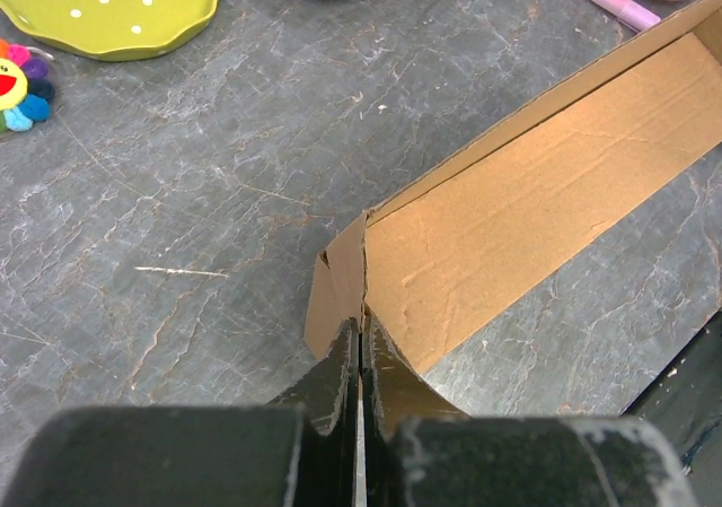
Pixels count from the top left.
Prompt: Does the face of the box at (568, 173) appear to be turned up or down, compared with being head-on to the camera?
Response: up

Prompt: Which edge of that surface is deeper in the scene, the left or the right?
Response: right

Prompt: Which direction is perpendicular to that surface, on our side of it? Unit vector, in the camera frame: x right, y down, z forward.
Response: x=0.14, y=-0.32, z=-0.94

